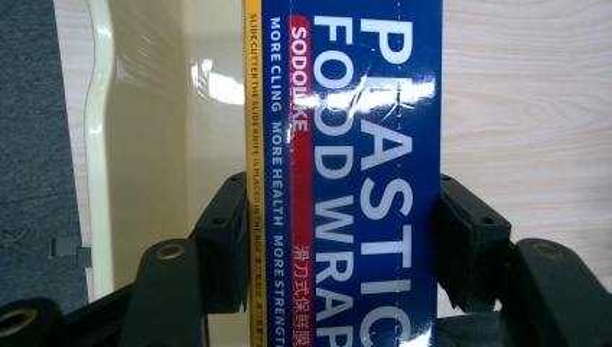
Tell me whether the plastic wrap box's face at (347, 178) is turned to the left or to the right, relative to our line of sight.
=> Right
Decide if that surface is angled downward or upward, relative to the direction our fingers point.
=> Up
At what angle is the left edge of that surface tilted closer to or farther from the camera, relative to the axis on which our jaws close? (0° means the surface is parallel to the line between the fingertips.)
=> Closer by 7 deg
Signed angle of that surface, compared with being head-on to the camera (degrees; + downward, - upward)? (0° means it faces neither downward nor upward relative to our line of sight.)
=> 4
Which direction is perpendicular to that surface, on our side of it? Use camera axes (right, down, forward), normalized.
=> [0.11, 0.04, -0.99]
